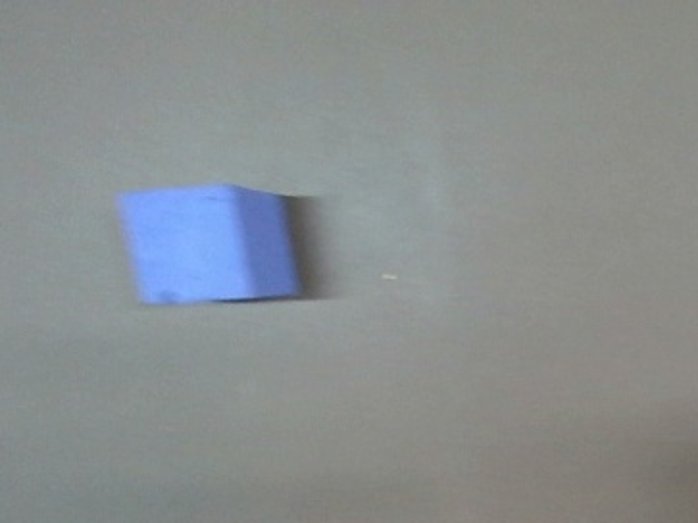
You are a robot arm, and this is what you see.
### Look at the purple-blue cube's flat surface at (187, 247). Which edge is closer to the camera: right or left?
right

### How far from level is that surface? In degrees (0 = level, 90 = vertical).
1 degree

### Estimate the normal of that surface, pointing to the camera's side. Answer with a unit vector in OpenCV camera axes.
x=-0.32, y=0.03, z=-0.95

